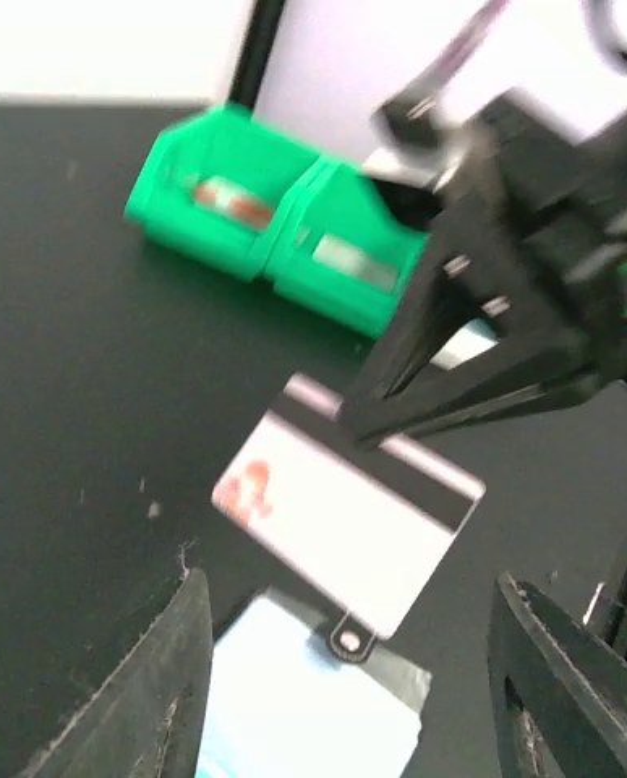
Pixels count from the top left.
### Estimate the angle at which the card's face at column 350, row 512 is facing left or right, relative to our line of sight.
left by 23°

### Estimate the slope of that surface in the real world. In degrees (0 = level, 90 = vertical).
51°

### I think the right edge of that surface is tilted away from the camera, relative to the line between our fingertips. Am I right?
nope

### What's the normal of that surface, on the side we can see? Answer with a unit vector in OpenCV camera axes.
(-0.43, -0.40, -0.81)

